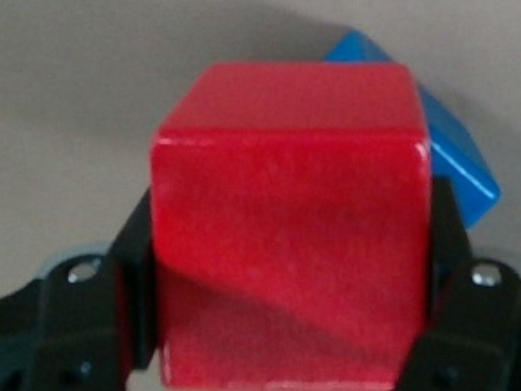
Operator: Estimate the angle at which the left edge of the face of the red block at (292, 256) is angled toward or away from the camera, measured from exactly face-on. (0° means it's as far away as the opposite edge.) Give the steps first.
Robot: Normal (right, down, forward): [-0.12, 0.40, -0.91]
Result: Away by 5°.
